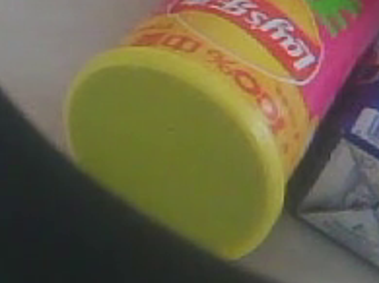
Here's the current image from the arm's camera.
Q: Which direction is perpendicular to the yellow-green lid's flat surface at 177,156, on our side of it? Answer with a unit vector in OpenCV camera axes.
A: x=-0.41, y=0.55, z=-0.73
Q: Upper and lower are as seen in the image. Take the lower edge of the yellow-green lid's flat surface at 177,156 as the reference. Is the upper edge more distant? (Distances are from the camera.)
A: no
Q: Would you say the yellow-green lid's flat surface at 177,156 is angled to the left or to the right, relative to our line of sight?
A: left
